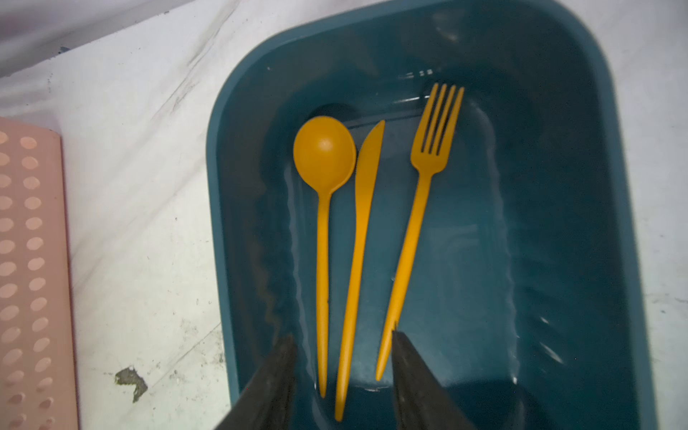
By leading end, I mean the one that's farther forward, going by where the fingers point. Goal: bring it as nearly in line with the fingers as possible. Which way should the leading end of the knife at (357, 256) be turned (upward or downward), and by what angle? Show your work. Ends: upper (373, 119); lower (339, 421)
Axis, lower to upper (right, down, forward): (0.12, -0.99, -0.03)
Fingers: (-0.03, -0.47, 0.88)
Result: turn it down by 64 degrees
